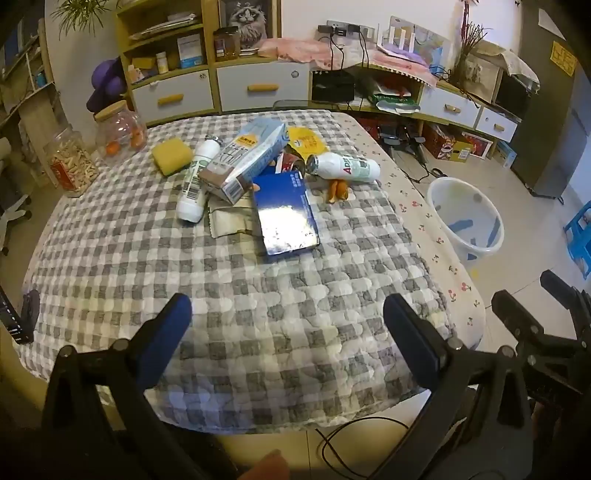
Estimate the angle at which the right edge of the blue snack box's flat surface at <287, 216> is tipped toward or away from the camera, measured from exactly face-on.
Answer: 10 degrees away
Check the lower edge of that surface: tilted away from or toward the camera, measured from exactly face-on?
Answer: toward
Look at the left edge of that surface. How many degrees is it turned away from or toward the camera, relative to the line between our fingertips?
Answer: 9 degrees toward
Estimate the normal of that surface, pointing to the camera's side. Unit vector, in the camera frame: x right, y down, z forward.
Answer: [0.20, -0.19, -0.96]
